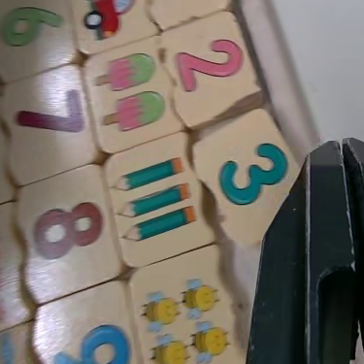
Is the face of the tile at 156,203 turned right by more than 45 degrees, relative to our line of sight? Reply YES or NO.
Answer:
NO
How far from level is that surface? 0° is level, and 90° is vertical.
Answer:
2 degrees.
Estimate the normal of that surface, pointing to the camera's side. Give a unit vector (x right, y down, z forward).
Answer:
[-0.32, -0.12, -0.94]
